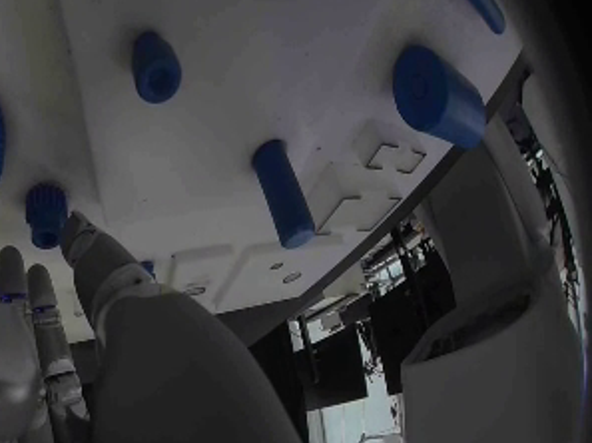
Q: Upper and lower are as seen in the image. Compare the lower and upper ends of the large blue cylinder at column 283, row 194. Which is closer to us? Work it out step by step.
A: Ends: upper column 263, row 145; lower column 302, row 245
Axis, lower to upper (right, down, forward): x=-0.38, y=-0.86, z=0.35
Result: lower
